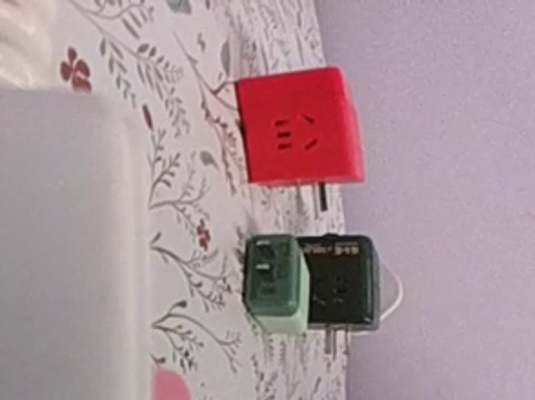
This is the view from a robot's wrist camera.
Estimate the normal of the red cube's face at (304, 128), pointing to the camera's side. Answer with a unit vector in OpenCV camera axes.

(-0.22, 0.01, -0.98)

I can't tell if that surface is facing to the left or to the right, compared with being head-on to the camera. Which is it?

Left.

